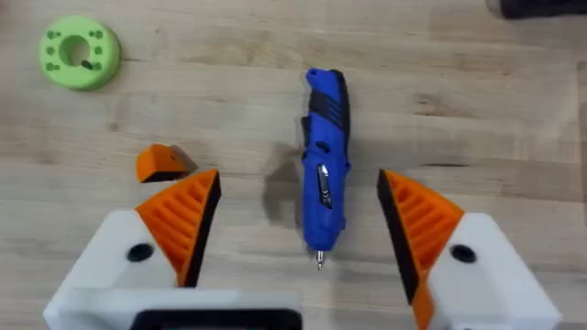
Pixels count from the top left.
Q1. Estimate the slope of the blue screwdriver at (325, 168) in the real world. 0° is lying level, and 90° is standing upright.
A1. 3 degrees

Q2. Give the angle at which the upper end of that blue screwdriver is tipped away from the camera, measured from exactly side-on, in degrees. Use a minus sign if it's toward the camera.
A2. 3

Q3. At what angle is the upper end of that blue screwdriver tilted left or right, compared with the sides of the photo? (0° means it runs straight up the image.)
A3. right by 4 degrees

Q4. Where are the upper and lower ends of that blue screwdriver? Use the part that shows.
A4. (332, 68) and (318, 269)

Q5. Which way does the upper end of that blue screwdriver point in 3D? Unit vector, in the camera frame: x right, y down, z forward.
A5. x=0.07, y=-1.00, z=0.05

